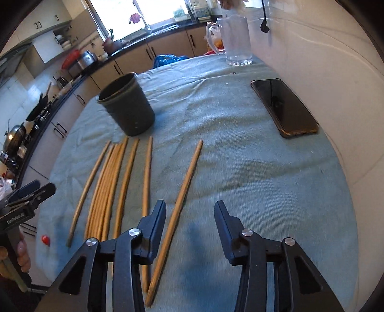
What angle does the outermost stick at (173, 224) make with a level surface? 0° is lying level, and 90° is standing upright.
0 degrees

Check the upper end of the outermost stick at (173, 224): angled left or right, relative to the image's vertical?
right

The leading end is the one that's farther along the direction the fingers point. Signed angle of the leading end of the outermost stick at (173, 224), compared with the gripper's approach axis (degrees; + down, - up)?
-49

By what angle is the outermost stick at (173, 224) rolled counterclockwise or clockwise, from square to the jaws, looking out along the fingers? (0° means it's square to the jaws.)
clockwise by 21 degrees

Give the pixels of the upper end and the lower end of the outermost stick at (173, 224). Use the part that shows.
(200, 139) and (146, 306)

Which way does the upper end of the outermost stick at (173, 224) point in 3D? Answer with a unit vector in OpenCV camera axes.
[0.27, -0.83, 0.49]

